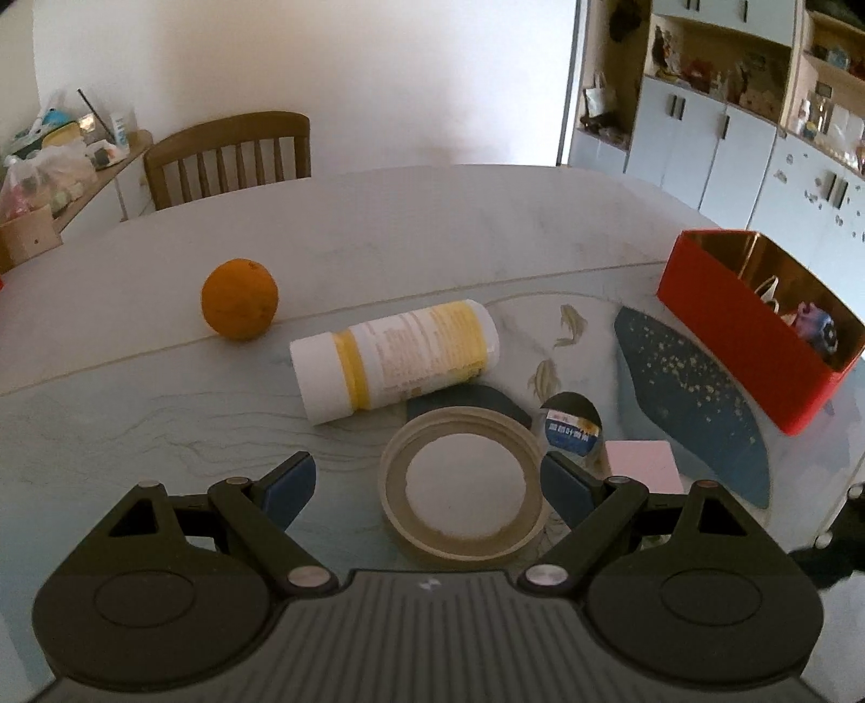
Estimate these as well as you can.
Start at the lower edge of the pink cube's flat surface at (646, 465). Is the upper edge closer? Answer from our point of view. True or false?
False
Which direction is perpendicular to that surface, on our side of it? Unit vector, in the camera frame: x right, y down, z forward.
x=0.06, y=-0.71, z=-0.70
